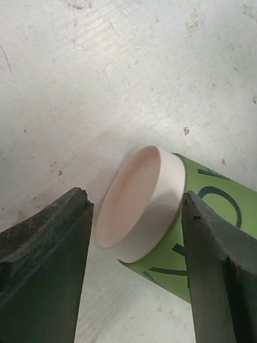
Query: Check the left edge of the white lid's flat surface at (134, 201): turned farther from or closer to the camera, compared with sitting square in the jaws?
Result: Farther
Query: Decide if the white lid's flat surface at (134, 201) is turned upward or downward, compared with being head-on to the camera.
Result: Up
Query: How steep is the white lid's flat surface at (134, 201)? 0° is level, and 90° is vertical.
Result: 88°
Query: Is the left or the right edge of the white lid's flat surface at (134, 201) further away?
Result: Left
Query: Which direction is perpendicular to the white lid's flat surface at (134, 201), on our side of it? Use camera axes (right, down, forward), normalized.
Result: (-0.79, -0.45, -0.42)
